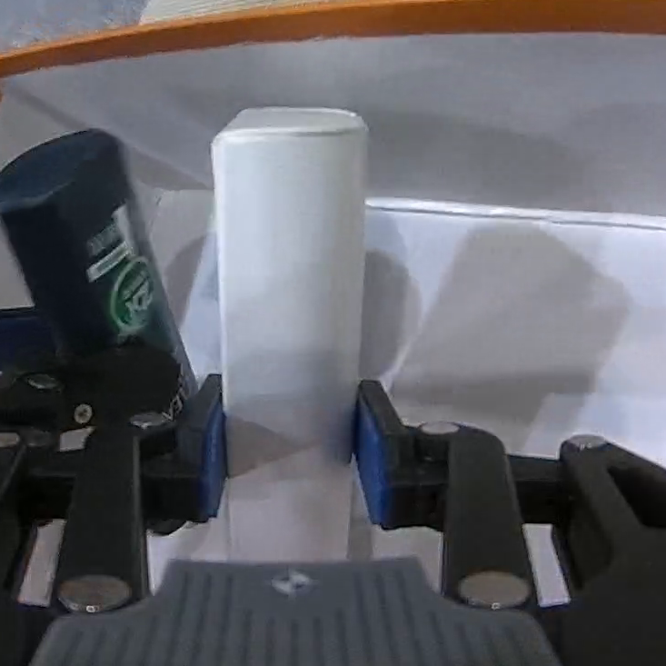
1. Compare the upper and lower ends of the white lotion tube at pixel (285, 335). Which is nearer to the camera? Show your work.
Ends: lower (286, 561); upper (285, 108)
Axis, upper to lower (right, down, forward): [-0.02, 0.93, 0.38]
Result: Upper
